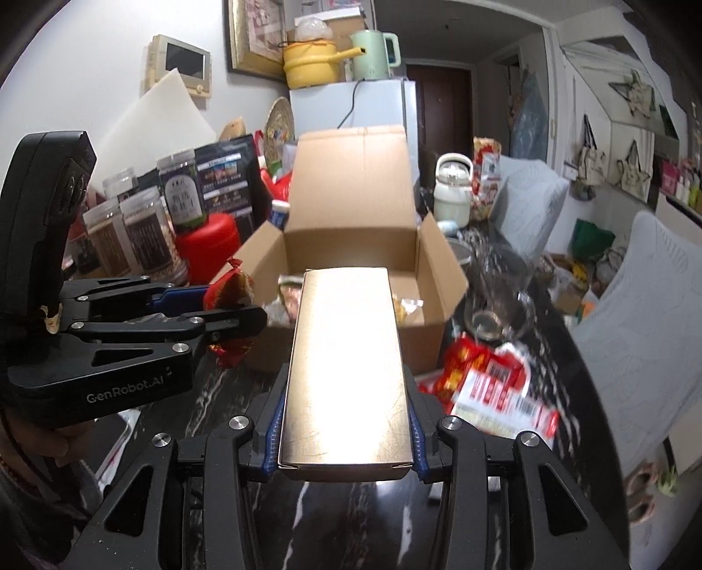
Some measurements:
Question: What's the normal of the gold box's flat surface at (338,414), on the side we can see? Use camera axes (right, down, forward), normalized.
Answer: (-0.01, -0.78, -0.62)

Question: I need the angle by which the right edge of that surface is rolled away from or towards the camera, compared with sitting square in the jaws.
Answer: 1° towards.

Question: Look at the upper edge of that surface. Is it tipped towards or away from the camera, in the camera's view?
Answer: Away.

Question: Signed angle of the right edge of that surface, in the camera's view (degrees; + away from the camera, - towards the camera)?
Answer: -3

